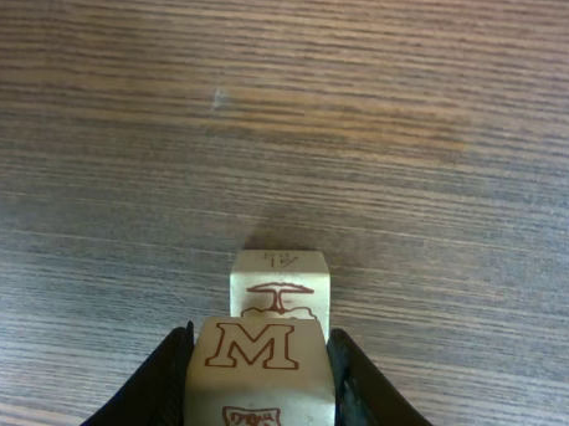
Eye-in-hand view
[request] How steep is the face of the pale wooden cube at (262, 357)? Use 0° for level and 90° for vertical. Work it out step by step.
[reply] Normal (right, down, forward): x=0.03, y=-0.93, z=-0.38
Up: x=0.00, y=0.15, z=-0.99
Result: 77°
